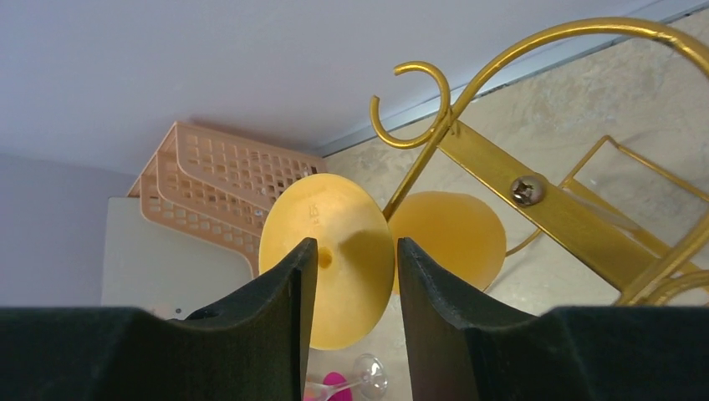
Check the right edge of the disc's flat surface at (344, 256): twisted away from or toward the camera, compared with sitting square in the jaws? toward the camera
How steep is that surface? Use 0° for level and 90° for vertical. 14 deg
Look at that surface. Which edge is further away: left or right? the left edge
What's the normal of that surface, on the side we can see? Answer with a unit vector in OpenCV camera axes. (-0.51, -0.08, -0.86)
